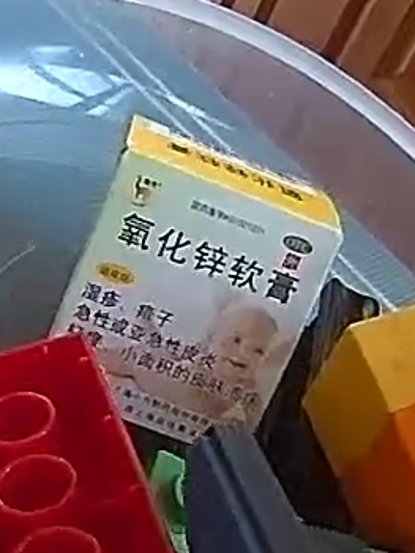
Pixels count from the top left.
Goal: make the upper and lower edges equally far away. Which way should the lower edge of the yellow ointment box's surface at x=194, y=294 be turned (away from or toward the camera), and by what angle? turn it 3° toward the camera
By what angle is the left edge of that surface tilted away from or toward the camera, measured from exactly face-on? 7° toward the camera
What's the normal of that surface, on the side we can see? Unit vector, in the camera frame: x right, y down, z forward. (0.14, 0.04, -0.99)
